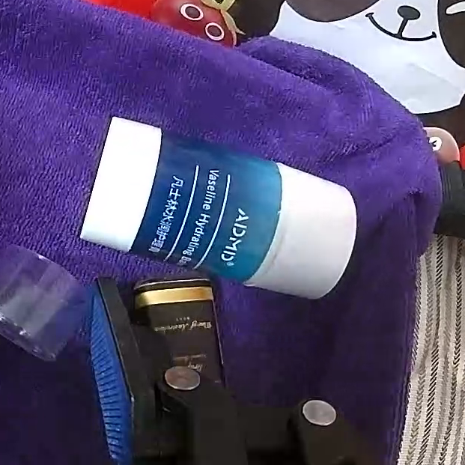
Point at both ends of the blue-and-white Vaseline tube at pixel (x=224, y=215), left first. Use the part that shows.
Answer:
(x=93, y=172) and (x=352, y=258)
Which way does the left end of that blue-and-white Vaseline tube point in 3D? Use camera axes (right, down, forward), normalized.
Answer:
(-0.90, -0.29, -0.32)
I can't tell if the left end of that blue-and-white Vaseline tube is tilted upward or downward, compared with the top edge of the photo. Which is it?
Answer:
up
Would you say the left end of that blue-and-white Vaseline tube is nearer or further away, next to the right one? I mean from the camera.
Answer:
nearer
